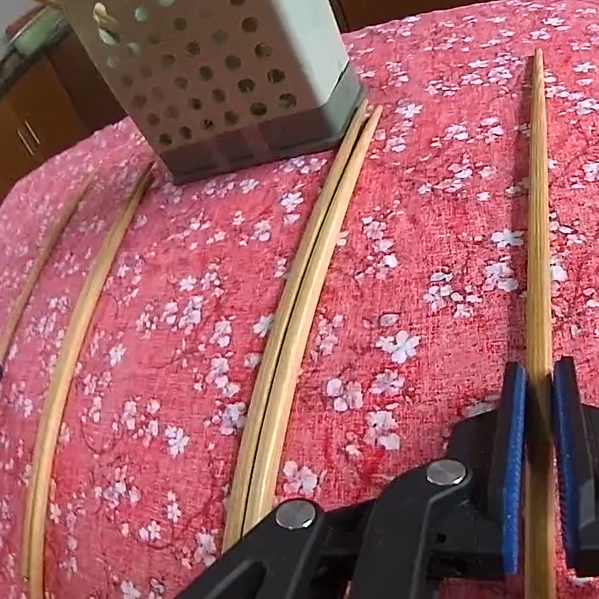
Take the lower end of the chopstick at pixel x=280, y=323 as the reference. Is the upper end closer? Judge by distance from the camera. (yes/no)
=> No
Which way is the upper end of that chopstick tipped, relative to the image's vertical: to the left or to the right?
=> To the right
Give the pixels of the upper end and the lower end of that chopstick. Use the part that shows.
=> x=367, y=103 and x=230, y=551
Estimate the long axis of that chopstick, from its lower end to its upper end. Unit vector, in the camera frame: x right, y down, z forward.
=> [0.28, -0.83, 0.49]
